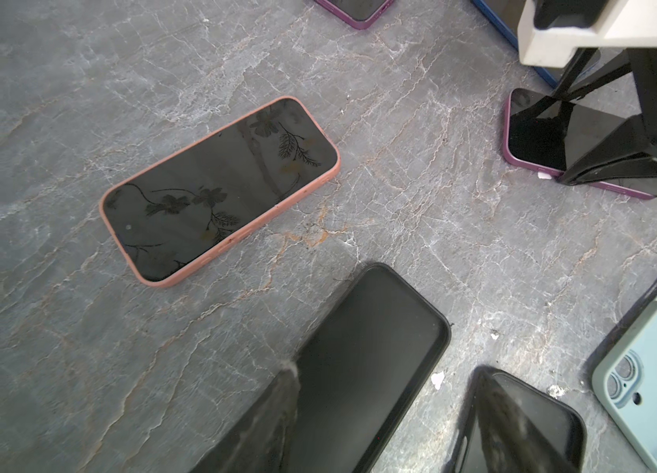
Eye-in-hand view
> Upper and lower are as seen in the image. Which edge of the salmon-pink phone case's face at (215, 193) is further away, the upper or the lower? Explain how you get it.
Normal (right, down, forward): x=-0.08, y=-0.27, z=-0.96
Result: upper
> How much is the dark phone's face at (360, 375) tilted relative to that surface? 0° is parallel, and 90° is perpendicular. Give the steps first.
Normal (right, down, forward): x=-0.08, y=-0.26, z=-0.96
Other normal: x=-0.08, y=-0.27, z=-0.96
Result: 1°
